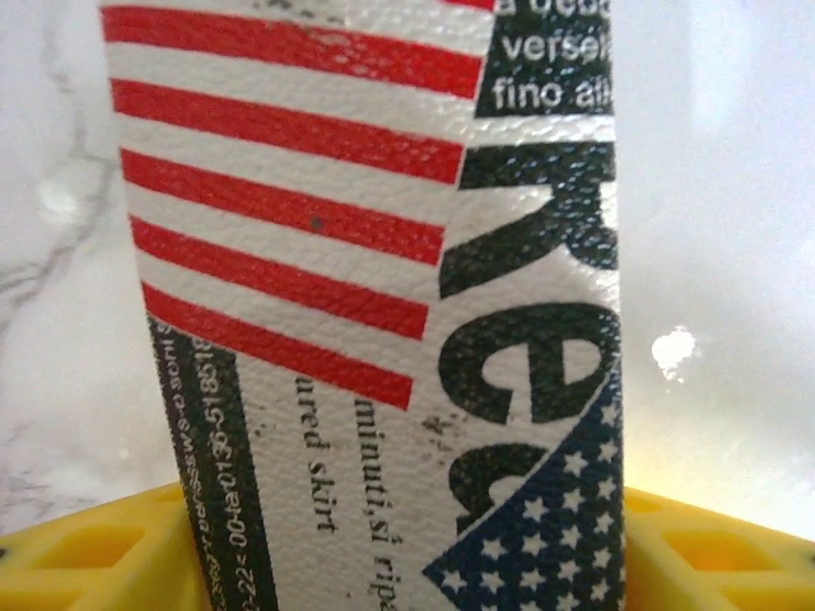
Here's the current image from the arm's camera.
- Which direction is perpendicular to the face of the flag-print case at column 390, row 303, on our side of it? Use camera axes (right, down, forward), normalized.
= (-0.11, 0.19, -0.98)
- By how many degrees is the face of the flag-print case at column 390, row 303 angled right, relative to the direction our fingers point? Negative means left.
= -6
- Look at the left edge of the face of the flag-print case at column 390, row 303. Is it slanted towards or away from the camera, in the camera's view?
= Away from the camera.
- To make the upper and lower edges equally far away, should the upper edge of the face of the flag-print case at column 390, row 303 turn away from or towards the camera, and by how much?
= Turn it away from the camera by 11°.
